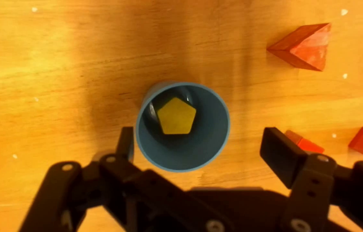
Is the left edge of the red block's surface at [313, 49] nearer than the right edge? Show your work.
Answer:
Normal (right, down, forward): [0.10, 0.27, -0.96]
Result: Yes.
